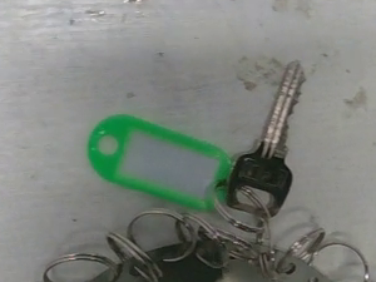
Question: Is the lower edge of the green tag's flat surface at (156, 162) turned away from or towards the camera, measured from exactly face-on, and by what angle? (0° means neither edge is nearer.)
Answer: 10 degrees away from the camera

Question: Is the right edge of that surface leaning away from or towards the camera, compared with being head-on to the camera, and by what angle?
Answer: 7 degrees away from the camera

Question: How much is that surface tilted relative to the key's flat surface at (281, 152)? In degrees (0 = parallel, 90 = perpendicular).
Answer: 3 degrees

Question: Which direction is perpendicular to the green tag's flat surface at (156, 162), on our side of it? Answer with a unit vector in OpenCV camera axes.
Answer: [0.17, 0.13, -0.98]

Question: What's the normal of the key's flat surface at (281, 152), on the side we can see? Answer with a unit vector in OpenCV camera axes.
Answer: [0.21, 0.08, -0.98]

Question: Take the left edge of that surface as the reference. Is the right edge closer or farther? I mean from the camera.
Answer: farther

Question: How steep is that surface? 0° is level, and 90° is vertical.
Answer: 3 degrees

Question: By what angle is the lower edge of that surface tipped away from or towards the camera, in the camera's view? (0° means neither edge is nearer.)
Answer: 7 degrees away from the camera

